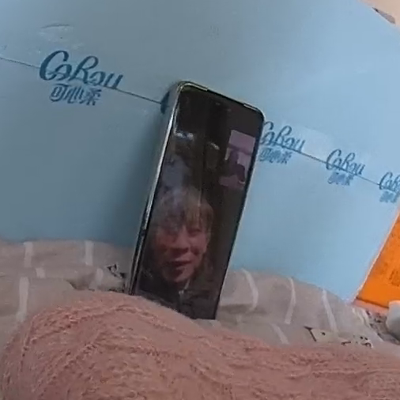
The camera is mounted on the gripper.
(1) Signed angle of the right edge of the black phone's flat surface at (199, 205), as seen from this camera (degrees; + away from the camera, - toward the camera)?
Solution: 34
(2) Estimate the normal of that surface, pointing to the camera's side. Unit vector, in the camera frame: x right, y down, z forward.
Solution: (0.55, 0.09, -0.83)
